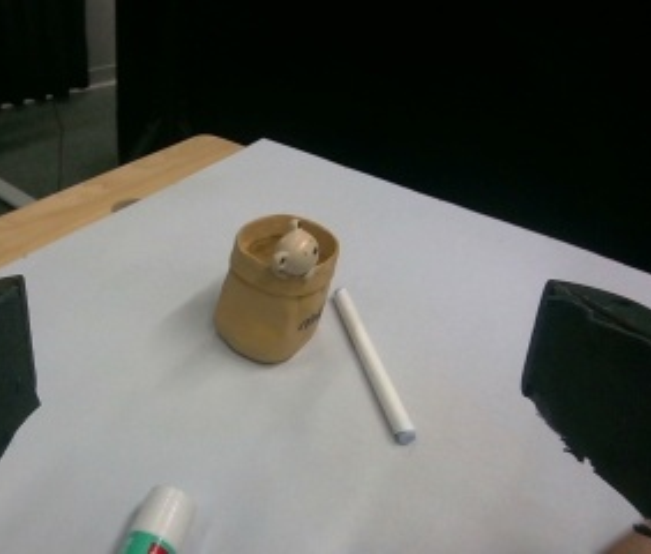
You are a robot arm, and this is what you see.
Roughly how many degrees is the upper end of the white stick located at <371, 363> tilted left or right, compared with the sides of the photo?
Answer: 25° left
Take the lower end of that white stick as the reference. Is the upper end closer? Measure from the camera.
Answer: No
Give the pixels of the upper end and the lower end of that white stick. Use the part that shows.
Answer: <336, 290> and <409, 443>
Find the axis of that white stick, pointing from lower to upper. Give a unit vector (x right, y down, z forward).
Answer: x=-0.27, y=-0.60, z=0.75
